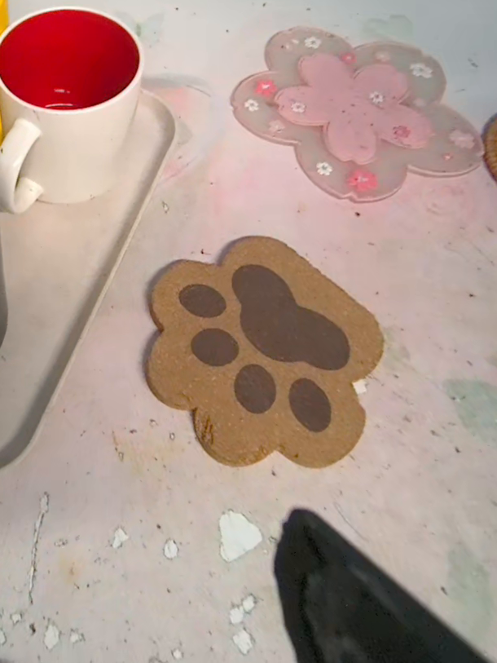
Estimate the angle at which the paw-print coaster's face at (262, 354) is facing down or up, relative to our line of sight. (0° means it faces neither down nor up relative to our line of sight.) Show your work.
Normal (right, down, forward): x=0.31, y=-0.39, z=-0.87
Result: 22 degrees up
